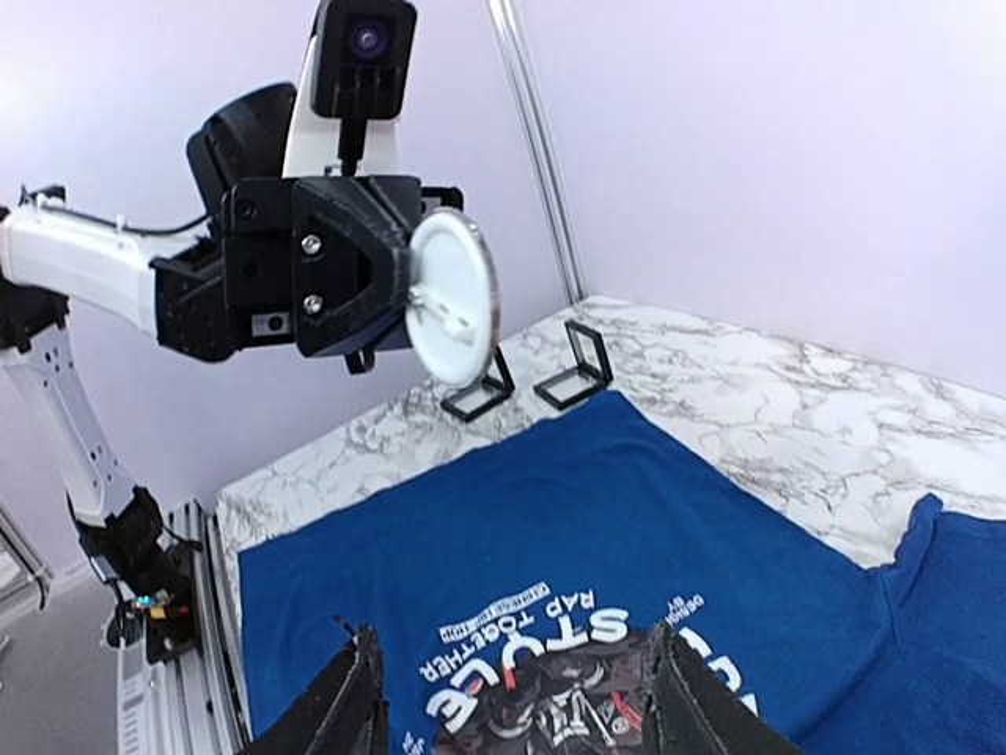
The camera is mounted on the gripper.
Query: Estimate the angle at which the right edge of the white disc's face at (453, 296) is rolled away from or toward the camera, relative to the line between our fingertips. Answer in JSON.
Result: {"direction": "toward", "degrees": 51}
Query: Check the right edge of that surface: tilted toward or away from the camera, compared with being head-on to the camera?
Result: toward
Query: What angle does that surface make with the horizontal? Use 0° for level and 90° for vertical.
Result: 71 deg
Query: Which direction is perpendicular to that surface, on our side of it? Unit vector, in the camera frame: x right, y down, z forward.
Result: [-0.78, 0.15, -0.61]
